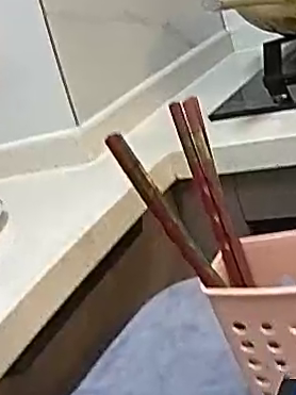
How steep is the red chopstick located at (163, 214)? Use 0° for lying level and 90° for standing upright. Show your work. Ends: upper (110, 134); lower (219, 292)
Axis, lower to upper (right, down, forward): [-0.56, -0.80, -0.22]
Up: [-0.34, -0.88, -0.32]
Result: 75 deg
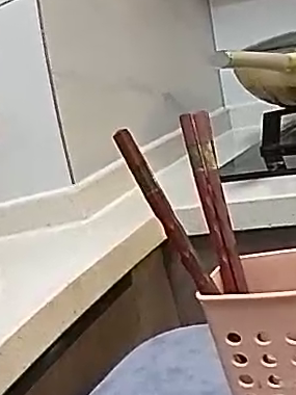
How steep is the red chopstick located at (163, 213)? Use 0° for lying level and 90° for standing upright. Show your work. Ends: upper (118, 129); lower (211, 296)
Axis, lower to upper (right, down, forward): [-0.50, -0.86, -0.10]
Up: [-0.27, -0.94, -0.20]
Result: 75 deg
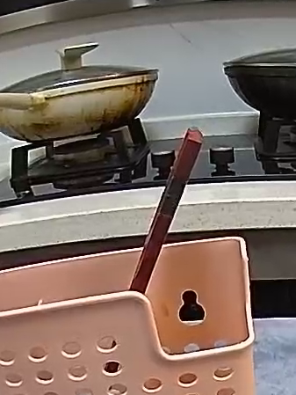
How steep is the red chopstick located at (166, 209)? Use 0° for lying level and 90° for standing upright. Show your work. Ends: lower (137, 292); upper (196, 128)
Axis, upper to lower (right, down, forward): [-0.30, 0.91, 0.29]
Up: [-0.14, -0.96, -0.24]
Result: 64 deg
